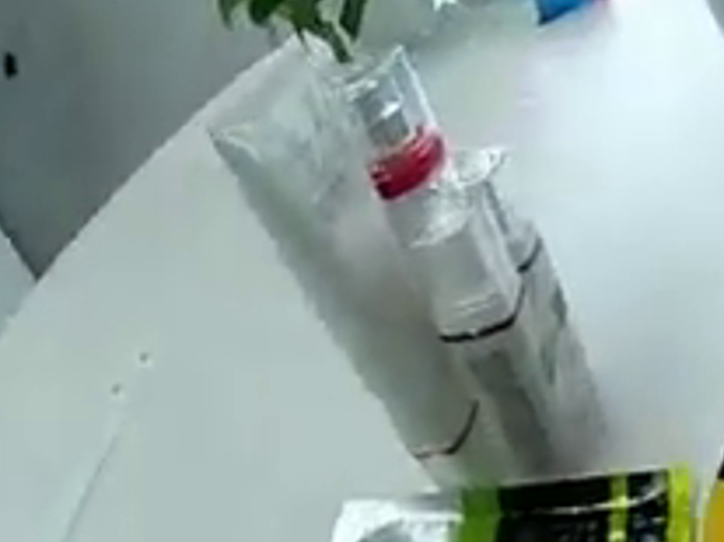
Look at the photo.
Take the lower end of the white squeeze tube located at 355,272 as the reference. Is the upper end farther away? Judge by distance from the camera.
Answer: No.
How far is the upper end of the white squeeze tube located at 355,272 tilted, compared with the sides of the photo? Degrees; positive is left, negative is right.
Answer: 28
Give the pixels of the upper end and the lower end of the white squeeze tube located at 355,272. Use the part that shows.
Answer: 255,69 and 470,474
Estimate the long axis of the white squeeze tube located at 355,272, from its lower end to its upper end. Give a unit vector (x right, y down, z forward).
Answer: x=-0.46, y=-0.81, z=-0.35
